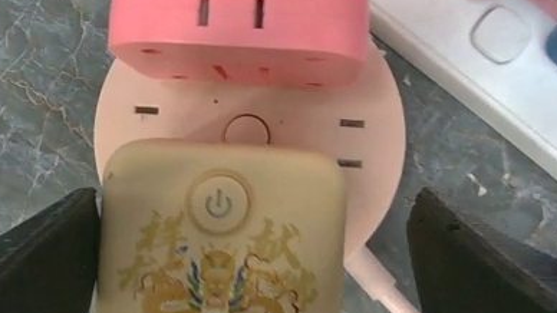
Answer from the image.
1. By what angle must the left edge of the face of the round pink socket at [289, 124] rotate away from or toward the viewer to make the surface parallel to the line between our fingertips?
turn it toward the viewer by 4°
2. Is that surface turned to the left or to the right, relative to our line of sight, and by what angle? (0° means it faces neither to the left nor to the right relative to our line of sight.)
left by 2°
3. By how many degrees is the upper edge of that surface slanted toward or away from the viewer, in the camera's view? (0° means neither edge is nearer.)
0°
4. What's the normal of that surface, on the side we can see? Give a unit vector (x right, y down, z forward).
(-0.04, 0.05, -1.00)
